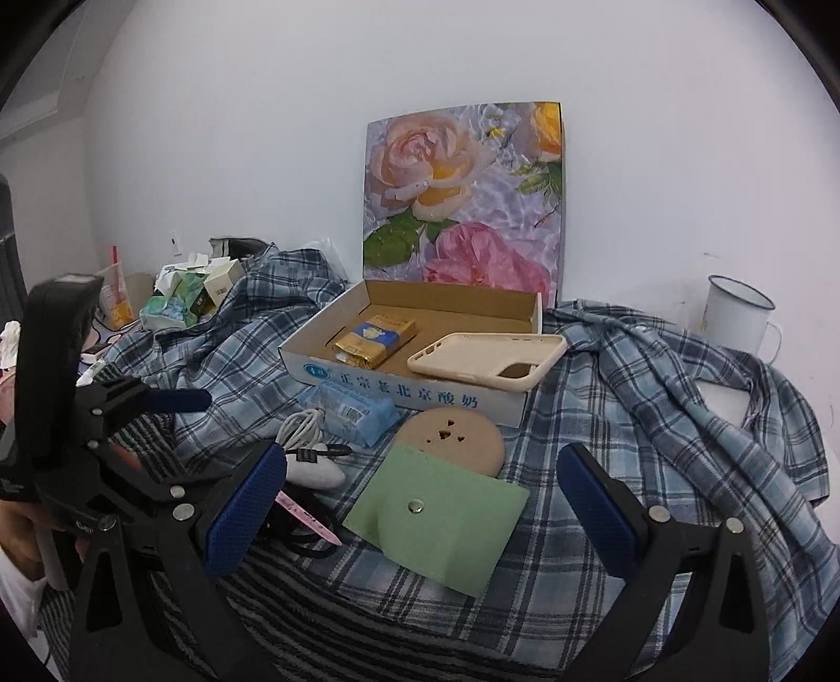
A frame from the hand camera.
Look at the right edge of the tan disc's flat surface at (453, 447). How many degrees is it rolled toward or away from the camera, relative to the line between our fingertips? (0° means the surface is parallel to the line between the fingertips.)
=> 8 degrees toward
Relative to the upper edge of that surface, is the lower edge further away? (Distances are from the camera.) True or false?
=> false
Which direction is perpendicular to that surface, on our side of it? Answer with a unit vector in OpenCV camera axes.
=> (-0.13, -0.84, -0.52)
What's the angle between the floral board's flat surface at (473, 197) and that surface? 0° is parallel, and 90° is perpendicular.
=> 73 degrees
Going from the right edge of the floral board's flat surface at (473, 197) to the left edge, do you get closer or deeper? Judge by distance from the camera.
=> deeper
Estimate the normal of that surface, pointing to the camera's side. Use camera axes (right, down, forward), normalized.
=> (-0.47, 0.24, -0.85)
